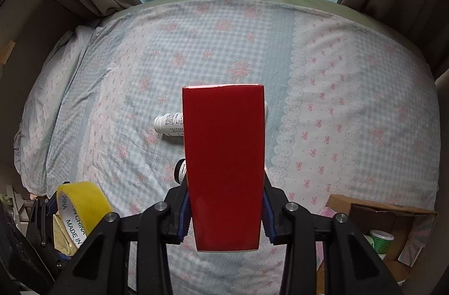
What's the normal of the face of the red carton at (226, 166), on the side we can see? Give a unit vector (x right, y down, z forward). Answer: [-0.03, 0.21, -0.98]
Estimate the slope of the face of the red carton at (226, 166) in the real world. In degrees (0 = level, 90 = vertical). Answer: 21°
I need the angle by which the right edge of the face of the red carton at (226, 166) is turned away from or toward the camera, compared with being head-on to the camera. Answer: toward by 1°
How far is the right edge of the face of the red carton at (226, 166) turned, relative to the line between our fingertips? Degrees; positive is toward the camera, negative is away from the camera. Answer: 2
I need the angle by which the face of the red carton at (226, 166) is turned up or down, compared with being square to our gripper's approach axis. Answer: up by 9°
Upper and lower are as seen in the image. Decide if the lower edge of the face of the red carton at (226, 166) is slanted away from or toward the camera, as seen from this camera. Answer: away
